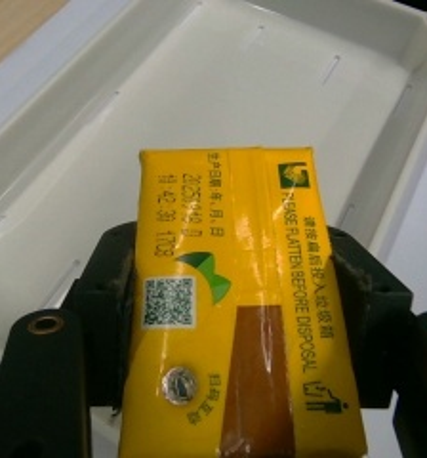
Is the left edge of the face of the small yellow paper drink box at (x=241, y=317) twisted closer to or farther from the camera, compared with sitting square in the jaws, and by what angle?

0 degrees

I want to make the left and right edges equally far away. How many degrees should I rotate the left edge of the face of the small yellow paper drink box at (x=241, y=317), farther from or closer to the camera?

turn it farther from the camera by 7 degrees

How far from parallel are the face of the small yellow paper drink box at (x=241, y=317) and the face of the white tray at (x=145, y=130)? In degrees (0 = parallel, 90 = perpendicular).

1 degree

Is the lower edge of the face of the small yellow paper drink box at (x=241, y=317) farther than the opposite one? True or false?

false

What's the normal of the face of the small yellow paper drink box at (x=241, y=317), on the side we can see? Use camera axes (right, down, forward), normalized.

x=0.06, y=-0.44, z=-0.90

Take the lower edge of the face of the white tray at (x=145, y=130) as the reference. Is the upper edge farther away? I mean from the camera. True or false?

true

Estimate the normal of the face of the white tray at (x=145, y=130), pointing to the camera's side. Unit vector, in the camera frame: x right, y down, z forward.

x=0.07, y=-0.42, z=-0.90

